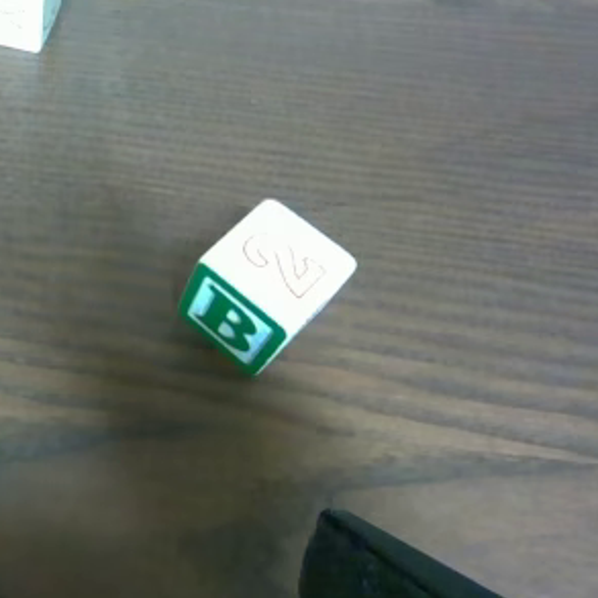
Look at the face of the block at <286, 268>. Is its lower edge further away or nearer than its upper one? Nearer
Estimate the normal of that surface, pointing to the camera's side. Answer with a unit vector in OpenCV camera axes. x=0.35, y=-0.43, z=-0.83
